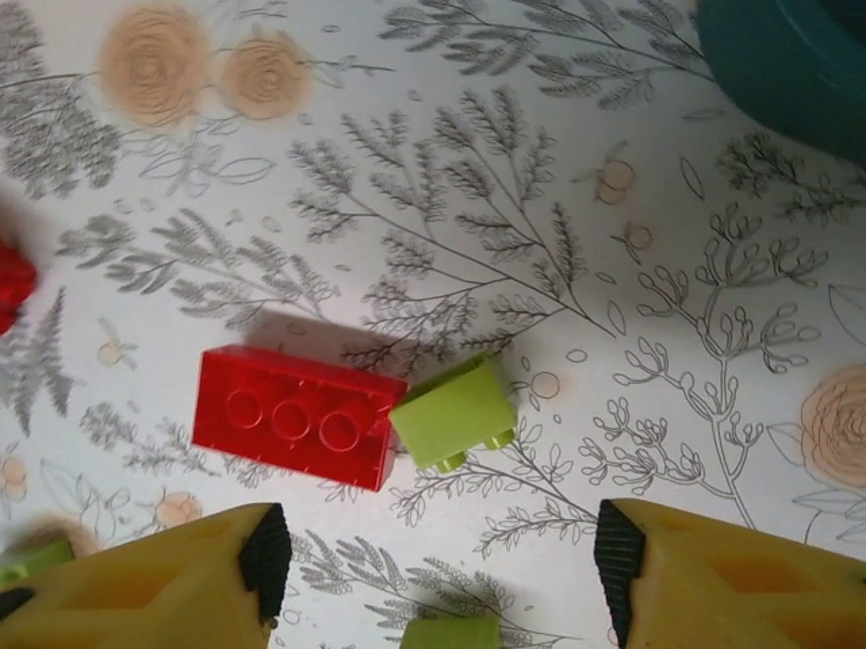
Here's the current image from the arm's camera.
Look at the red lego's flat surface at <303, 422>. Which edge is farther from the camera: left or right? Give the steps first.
Normal (right, down, forward): x=-0.18, y=0.06, z=-0.98
Result: left
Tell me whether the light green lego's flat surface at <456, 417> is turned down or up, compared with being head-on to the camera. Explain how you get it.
Normal (right, down, forward): x=-0.17, y=0.10, z=-0.98
Result: down
